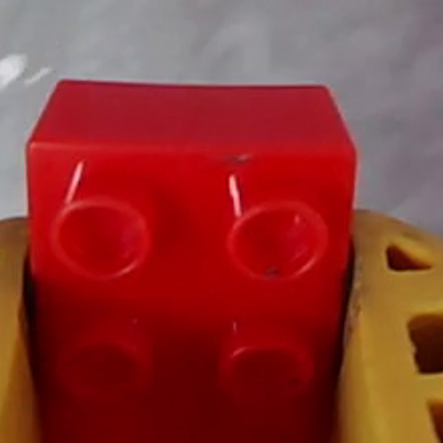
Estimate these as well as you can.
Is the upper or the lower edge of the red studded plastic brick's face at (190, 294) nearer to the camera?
the upper edge
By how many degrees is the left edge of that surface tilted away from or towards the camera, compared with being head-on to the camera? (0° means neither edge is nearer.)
2 degrees towards the camera
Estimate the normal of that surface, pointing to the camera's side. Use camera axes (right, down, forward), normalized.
(0.07, 0.34, -0.94)
